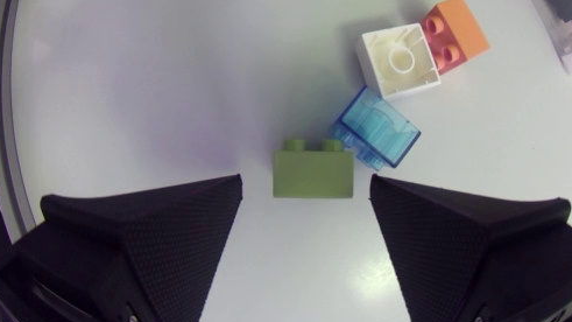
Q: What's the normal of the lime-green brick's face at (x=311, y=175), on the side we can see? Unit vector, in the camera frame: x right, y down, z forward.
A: (-0.08, 0.05, -1.00)
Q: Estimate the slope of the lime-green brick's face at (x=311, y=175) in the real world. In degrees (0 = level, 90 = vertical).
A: 1 deg.
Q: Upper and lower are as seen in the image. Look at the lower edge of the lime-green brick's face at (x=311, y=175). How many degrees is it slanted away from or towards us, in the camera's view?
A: Away by 6 deg.
